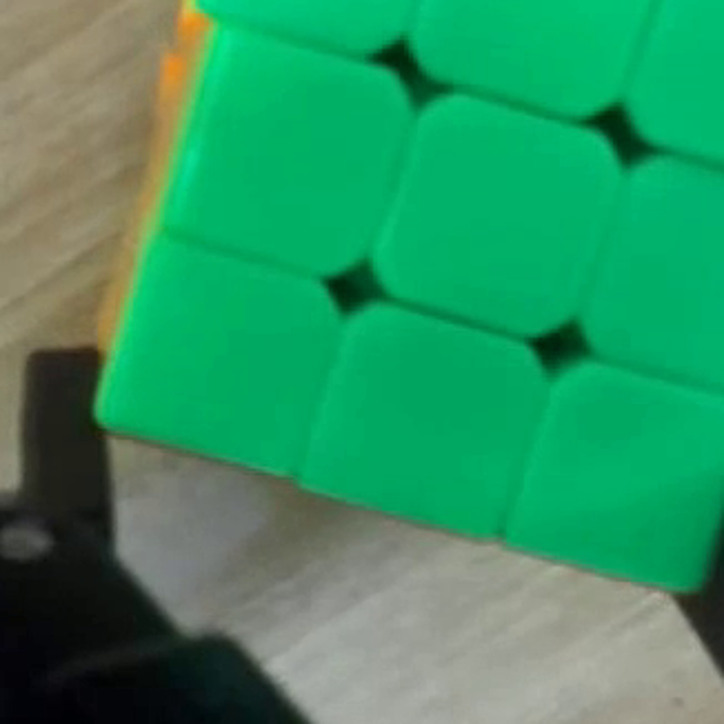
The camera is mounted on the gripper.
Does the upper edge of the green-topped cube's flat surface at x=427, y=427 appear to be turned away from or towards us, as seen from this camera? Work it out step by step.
Normal (right, down, forward): x=0.13, y=0.23, z=-0.96
Result: Towards us.
